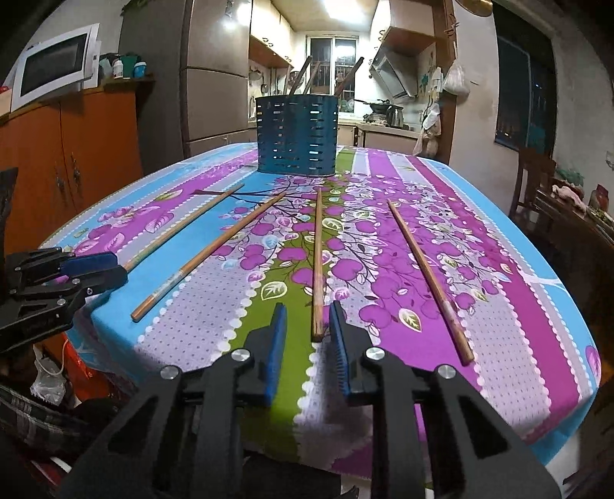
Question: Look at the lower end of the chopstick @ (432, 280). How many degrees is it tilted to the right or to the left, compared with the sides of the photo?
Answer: 27° to the right

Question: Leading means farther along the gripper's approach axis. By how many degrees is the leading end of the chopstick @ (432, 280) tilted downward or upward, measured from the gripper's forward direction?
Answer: 19° upward

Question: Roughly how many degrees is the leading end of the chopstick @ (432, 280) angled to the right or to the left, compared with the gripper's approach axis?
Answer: 3° to the right

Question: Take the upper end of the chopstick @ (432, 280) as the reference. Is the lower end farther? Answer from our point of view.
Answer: no

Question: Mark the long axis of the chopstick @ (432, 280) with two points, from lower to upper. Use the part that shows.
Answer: (468, 364) and (386, 201)

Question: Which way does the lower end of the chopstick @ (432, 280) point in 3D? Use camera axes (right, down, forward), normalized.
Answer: (-0.06, 0.55, -0.84)

